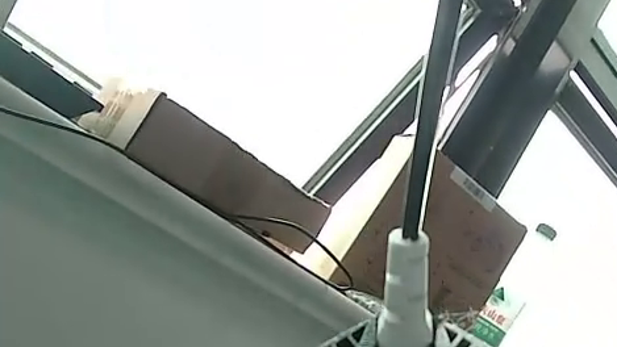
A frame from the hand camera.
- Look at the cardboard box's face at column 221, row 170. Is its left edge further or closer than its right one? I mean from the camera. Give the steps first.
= Normal (right, down, forward): (0.53, 0.19, -0.83)
Result: closer
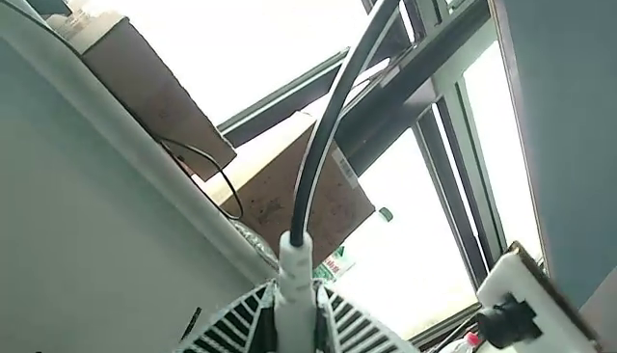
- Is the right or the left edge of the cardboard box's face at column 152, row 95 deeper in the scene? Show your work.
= Normal (right, down, forward): (0.55, 0.31, -0.78)
Result: right
